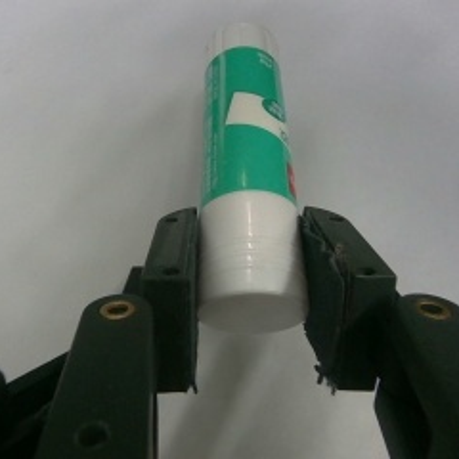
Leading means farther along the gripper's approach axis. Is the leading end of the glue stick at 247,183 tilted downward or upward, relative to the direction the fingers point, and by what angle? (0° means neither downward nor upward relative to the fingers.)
40 degrees upward

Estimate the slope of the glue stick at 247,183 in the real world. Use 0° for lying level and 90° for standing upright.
1 degree

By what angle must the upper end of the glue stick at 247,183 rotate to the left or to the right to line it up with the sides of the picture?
turn it 4 degrees to the right

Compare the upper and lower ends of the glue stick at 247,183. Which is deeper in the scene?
the upper end

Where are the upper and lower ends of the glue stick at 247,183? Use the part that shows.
236,24 and 256,332

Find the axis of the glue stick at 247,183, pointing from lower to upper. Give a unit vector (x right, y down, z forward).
(-0.03, -0.85, 0.53)

